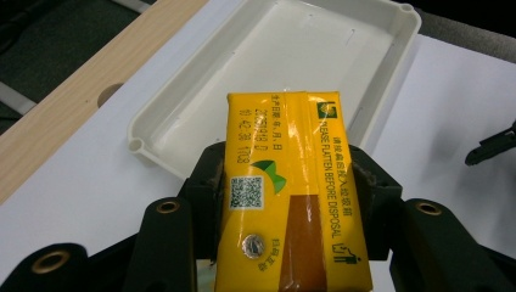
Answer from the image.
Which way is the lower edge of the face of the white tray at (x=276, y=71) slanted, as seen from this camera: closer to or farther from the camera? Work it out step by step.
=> Normal (right, down, forward): x=-0.03, y=-0.42, z=-0.91
Result: Closer
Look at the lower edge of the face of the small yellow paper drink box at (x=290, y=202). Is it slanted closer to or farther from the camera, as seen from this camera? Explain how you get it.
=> Normal (right, down, forward): x=0.01, y=-0.43, z=-0.90
Result: Closer
